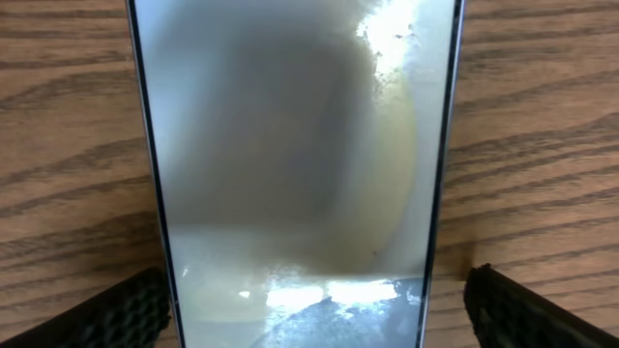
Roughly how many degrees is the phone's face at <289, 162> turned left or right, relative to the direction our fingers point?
right by 2 degrees
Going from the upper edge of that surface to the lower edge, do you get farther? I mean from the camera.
yes
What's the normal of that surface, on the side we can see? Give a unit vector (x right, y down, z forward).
(0.04, 0.26, -0.96)
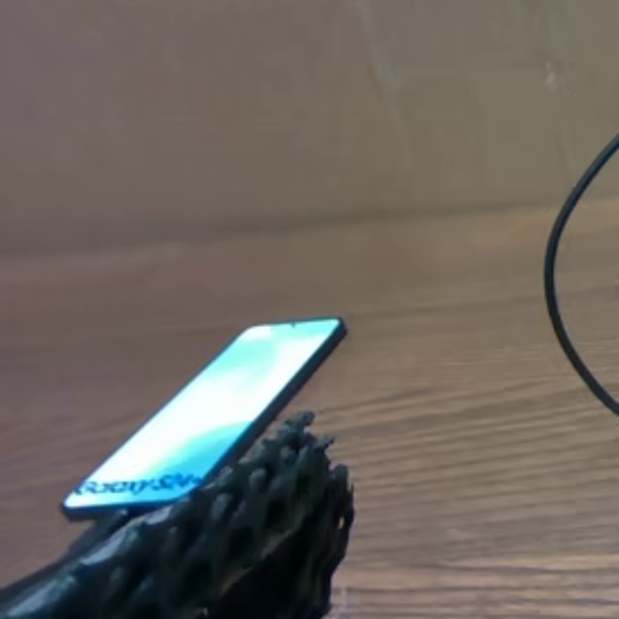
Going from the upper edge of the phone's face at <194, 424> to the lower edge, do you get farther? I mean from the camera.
no
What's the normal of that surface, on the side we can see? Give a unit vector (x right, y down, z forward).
(-0.36, -0.84, -0.41)
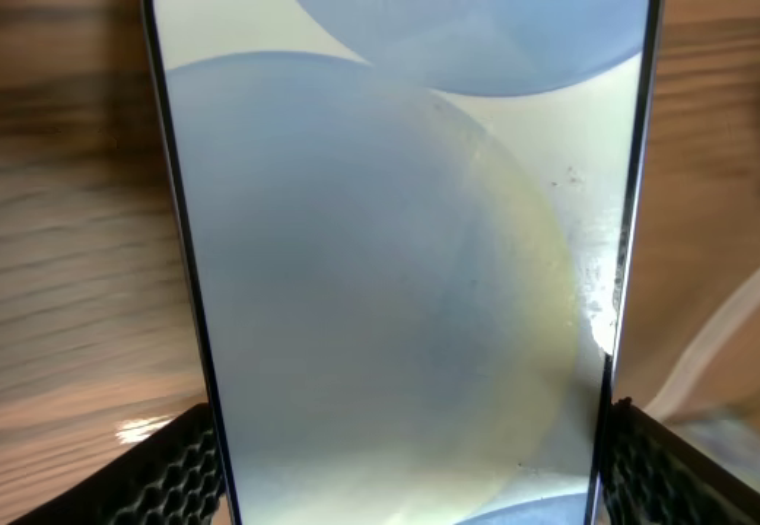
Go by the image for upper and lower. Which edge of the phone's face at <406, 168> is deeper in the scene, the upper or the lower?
lower
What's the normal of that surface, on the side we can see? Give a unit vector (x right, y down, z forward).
(0.00, 0.39, -0.92)
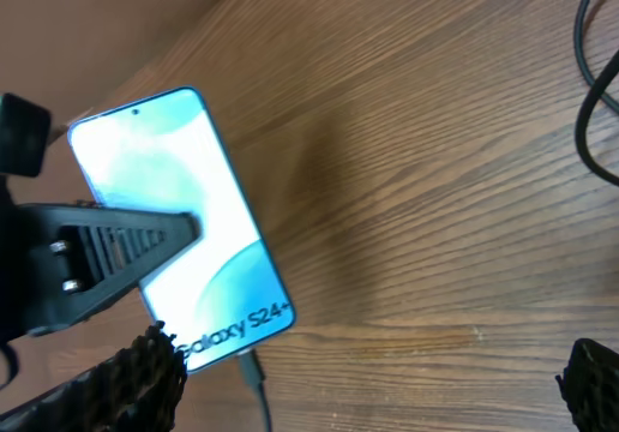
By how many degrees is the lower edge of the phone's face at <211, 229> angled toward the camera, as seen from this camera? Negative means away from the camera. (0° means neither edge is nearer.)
-2
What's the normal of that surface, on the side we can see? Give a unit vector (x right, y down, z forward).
(0.01, 0.00, -1.00)
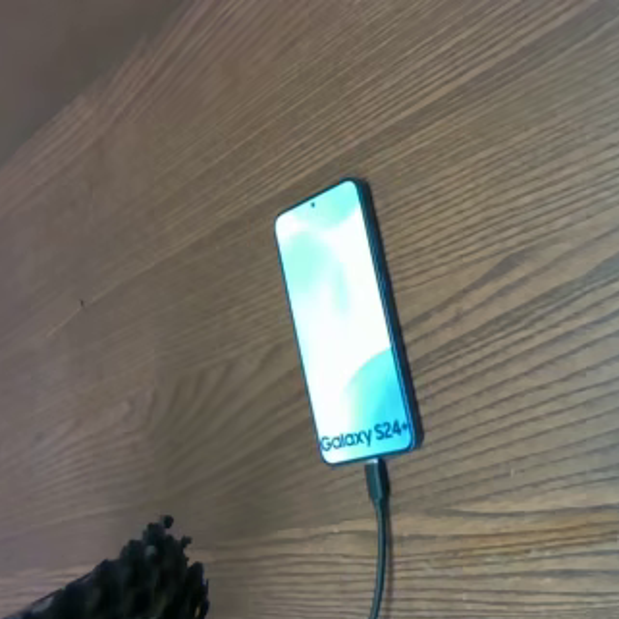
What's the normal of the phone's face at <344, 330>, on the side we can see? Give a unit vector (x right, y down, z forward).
(-0.74, 0.01, -0.67)
